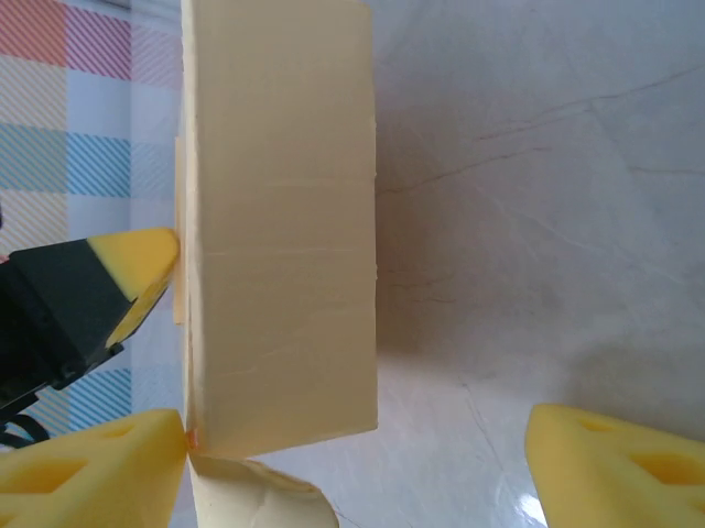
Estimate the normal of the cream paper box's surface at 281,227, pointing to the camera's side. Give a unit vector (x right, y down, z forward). x=0.28, y=0.02, z=-0.96
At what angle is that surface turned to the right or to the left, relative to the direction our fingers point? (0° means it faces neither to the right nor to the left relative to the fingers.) 18 degrees to the right
